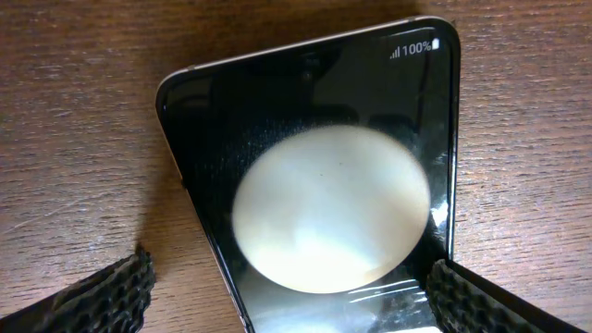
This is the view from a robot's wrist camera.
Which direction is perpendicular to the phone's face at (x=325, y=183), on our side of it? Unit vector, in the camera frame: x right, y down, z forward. (0.05, 0.39, -0.92)
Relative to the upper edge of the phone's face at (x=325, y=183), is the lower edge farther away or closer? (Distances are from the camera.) farther away
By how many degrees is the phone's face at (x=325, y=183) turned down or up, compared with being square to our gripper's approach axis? 3 deg up
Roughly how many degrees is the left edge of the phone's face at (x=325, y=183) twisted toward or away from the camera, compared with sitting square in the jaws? 3 deg toward the camera
